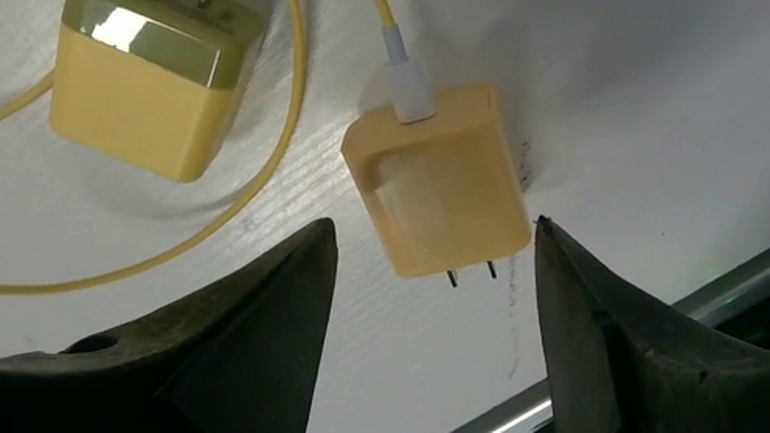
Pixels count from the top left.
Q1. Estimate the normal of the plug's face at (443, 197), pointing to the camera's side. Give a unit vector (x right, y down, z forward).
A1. [-0.12, 0.53, -0.84]

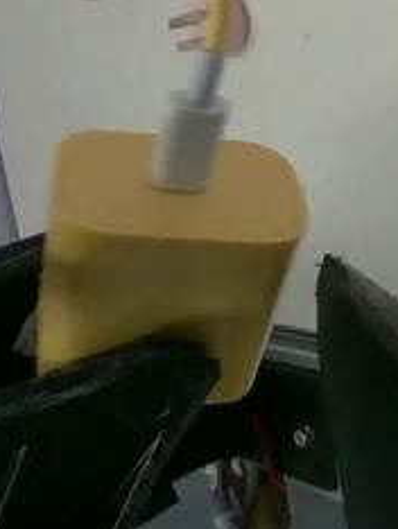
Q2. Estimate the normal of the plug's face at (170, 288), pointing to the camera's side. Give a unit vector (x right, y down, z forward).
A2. [0.08, 0.69, -0.72]

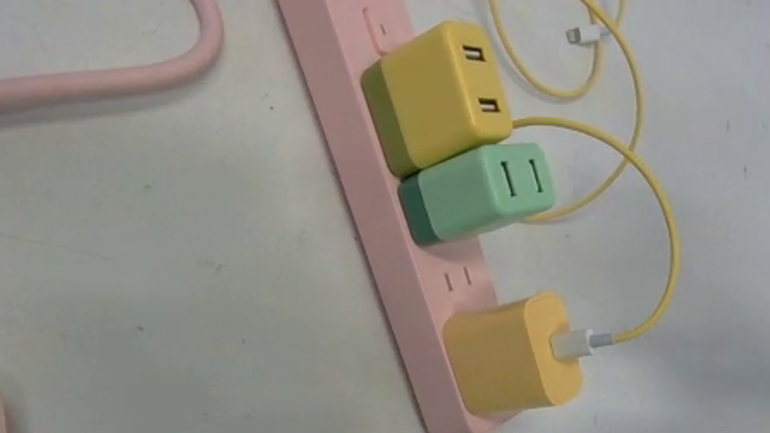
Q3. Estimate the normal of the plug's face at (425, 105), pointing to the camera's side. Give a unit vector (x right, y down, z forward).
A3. [-0.67, 0.03, -0.74]

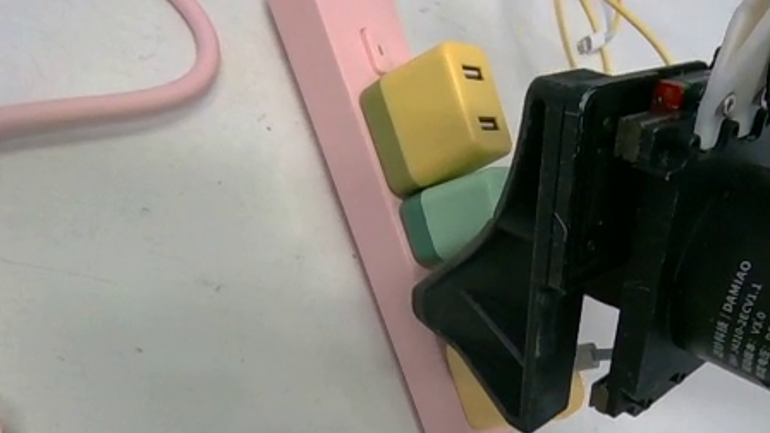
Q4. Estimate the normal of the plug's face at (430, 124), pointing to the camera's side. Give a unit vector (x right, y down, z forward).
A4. [-0.59, 0.03, -0.80]

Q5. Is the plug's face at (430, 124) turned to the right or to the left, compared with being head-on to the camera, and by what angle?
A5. 33° left

